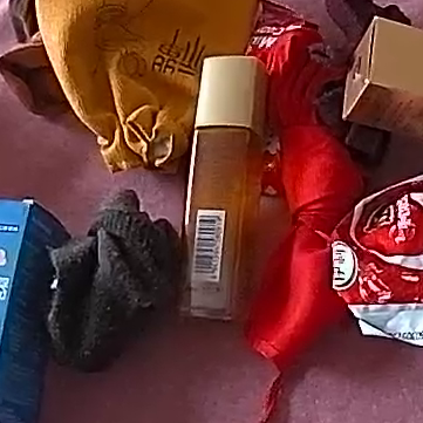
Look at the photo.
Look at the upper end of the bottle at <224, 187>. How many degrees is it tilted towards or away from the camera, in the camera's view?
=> away by 15 deg
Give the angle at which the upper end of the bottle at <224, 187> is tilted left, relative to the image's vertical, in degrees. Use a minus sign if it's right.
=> -3
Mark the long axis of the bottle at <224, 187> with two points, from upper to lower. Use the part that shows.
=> <232, 55> and <217, 319>
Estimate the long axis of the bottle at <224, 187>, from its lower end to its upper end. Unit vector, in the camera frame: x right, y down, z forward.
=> (0.06, -0.97, 0.22)
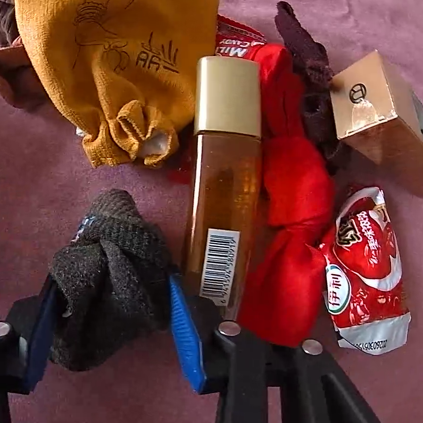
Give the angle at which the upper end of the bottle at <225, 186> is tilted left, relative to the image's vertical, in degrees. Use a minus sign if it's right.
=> -4
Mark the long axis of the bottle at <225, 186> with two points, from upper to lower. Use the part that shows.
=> <225, 56> and <208, 315>
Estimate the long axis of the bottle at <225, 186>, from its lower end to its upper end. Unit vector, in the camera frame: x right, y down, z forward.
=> (0.09, -1.00, 0.01)
